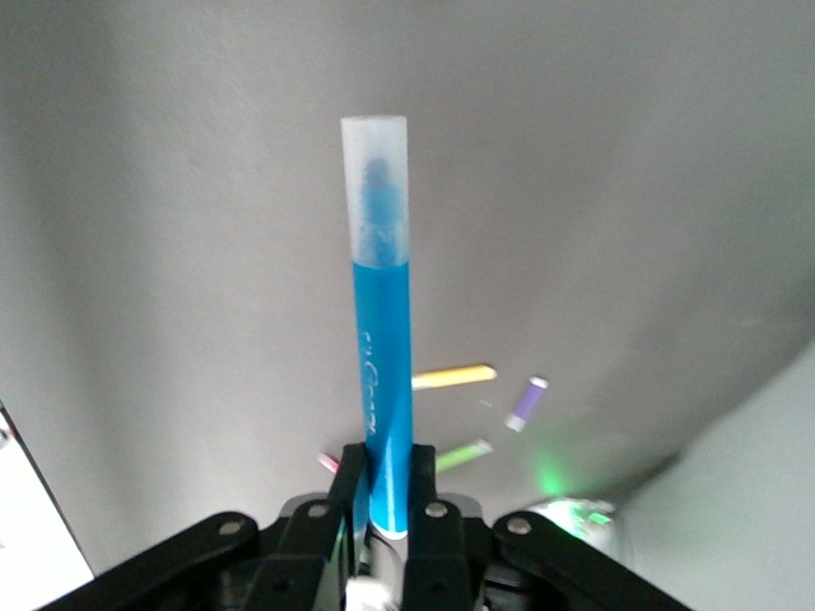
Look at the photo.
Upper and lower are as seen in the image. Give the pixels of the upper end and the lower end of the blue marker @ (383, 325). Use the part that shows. (373, 117) and (393, 538)
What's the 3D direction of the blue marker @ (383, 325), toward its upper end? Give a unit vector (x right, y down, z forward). x=-0.02, y=-0.89, z=-0.45
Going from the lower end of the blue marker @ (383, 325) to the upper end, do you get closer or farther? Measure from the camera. Closer.
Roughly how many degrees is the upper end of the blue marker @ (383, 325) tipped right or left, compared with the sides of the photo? Left by 3 deg.
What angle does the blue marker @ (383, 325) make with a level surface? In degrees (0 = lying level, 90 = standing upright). 19 deg.
